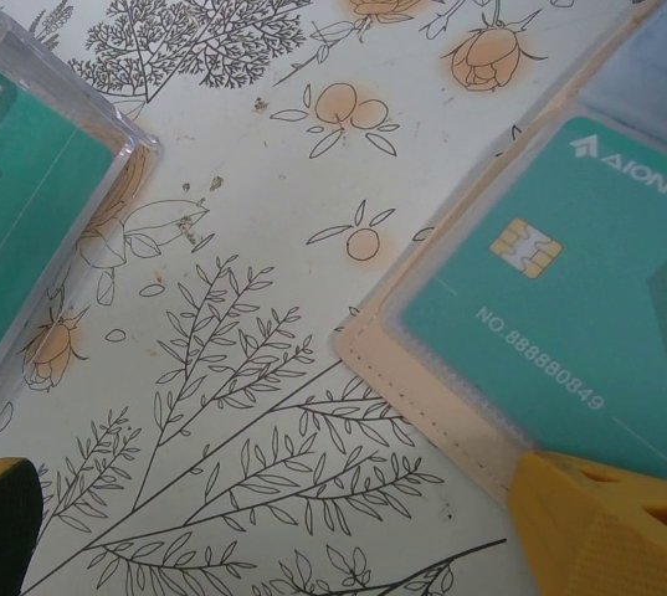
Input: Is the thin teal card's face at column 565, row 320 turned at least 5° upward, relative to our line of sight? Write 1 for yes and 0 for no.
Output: 1
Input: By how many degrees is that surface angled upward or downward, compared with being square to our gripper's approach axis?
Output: 42° up
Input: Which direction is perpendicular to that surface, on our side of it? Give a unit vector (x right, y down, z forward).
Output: [-0.20, -0.27, -0.94]
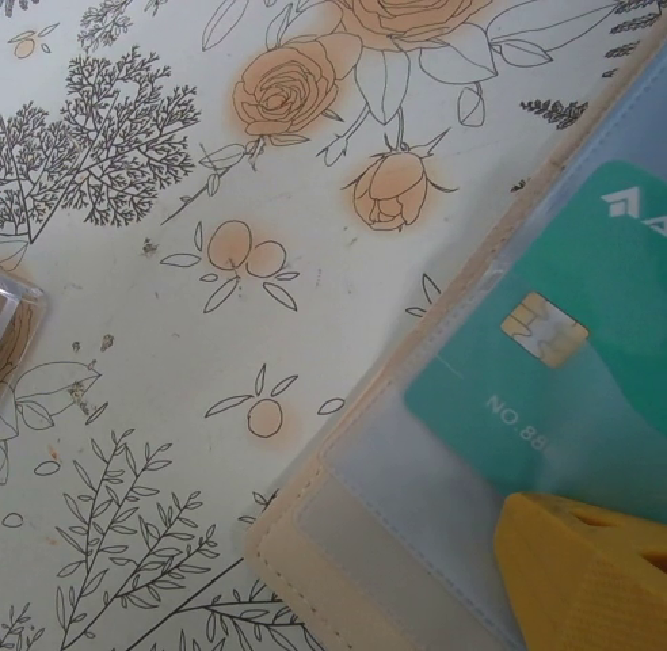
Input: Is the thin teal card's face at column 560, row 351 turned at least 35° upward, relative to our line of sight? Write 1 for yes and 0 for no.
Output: 0
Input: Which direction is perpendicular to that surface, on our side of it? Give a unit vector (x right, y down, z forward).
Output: [-0.29, -0.28, -0.92]
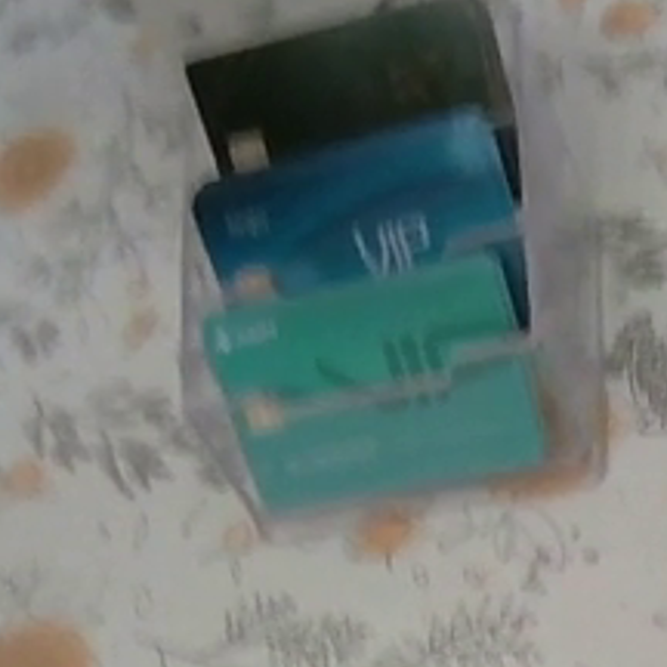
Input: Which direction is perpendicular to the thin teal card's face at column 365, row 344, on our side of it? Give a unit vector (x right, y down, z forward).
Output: [-0.40, 0.12, -0.91]
